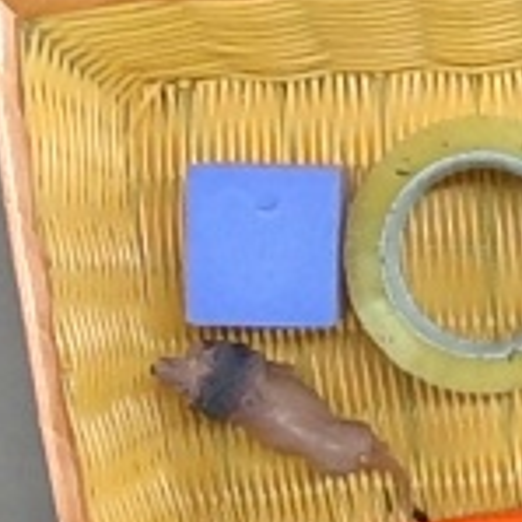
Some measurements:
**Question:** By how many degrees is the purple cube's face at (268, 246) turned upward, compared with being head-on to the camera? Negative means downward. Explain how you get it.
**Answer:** Normal (right, down, forward): [-0.12, 0.03, -0.99]
Result: -1

